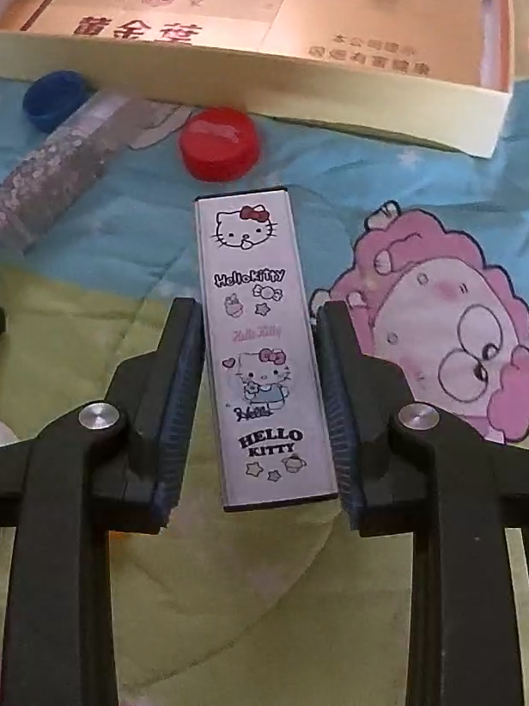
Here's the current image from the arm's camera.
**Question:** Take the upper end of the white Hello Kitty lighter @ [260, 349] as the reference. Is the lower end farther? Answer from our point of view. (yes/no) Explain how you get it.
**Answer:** Ends: lower [281, 505]; upper [240, 192]
Axis, upper to lower (right, down, forward): (0.13, 0.96, -0.27)
Result: No.

